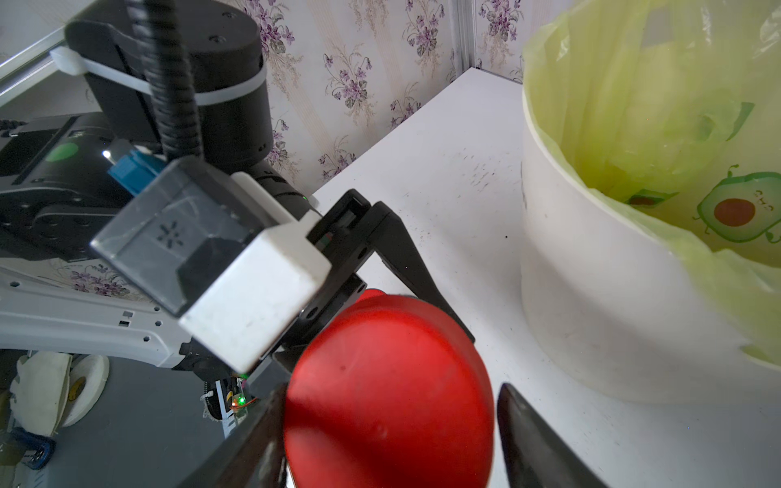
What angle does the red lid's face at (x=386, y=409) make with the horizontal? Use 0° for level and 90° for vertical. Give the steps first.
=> Normal (right, down, forward): [-0.11, -0.11, -0.99]
Up: [-0.29, -0.52, -0.80]
Result: 28 degrees
